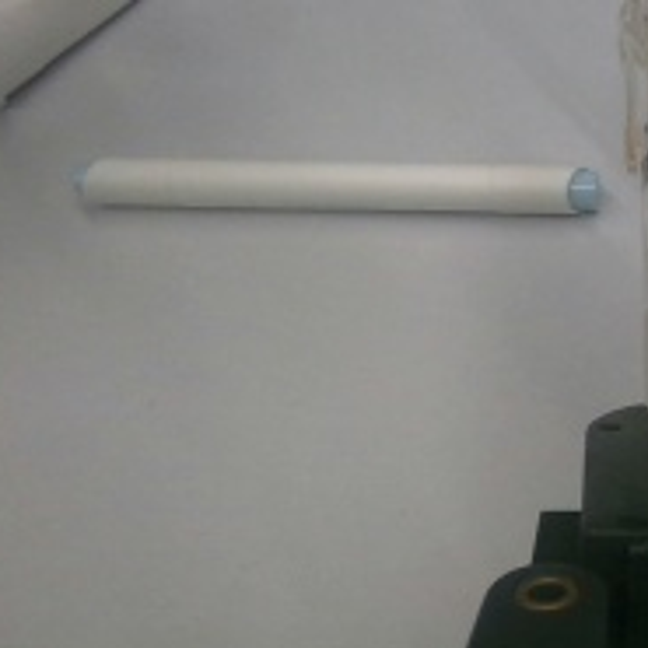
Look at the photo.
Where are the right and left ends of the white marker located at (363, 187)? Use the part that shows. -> (600, 191) and (80, 184)
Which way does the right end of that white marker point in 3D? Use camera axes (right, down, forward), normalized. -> [0.91, 0.01, -0.41]
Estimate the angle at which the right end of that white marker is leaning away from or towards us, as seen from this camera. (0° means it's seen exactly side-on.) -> Towards by 23°
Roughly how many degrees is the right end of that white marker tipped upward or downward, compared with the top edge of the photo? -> Down by 1°
